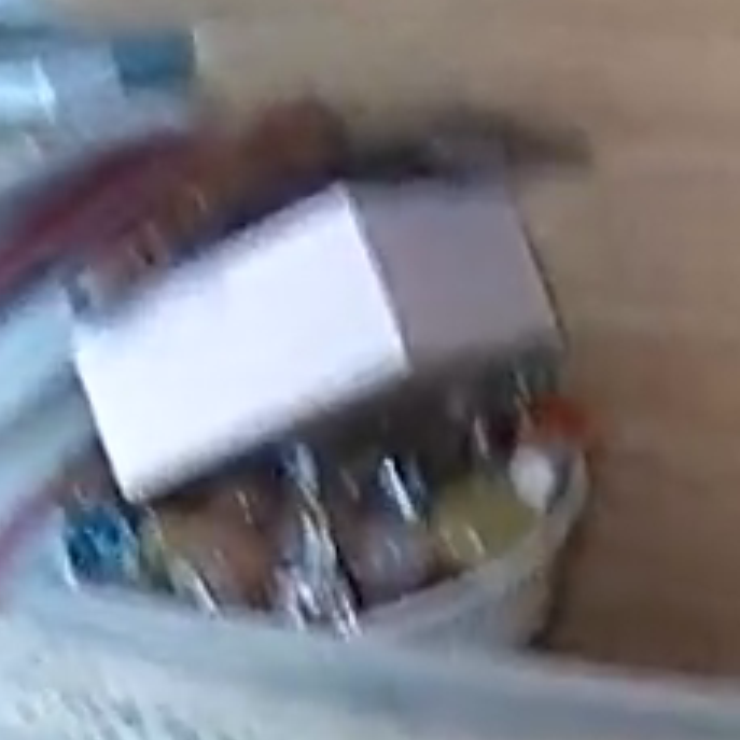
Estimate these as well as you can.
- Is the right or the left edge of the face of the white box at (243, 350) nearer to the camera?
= The right edge.
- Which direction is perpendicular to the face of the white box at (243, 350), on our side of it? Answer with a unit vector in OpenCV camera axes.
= x=-0.44, y=0.19, z=-0.88
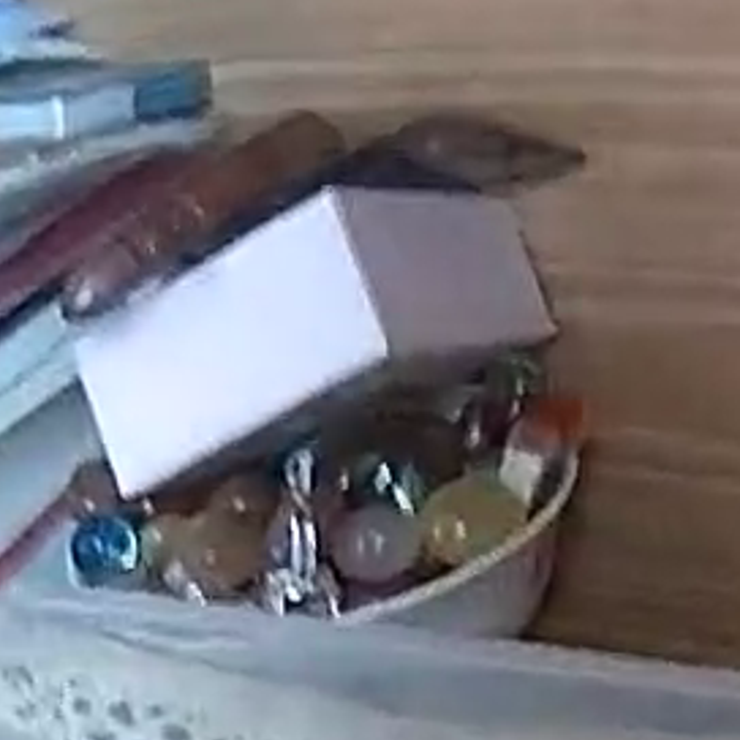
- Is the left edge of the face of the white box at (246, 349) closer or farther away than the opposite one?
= Farther away.
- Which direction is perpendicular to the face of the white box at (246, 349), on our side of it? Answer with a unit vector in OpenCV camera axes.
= x=-0.49, y=0.16, z=-0.85
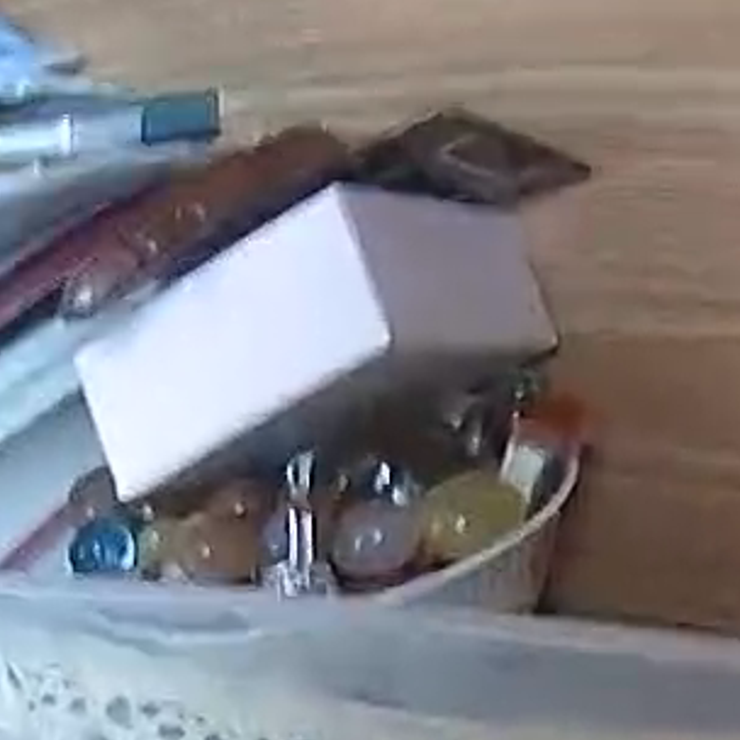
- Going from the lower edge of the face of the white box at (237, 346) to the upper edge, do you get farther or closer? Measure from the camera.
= Closer.
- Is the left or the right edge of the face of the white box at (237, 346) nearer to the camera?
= The right edge.
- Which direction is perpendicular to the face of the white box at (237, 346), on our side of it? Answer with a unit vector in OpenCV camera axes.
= x=-0.48, y=0.12, z=-0.87
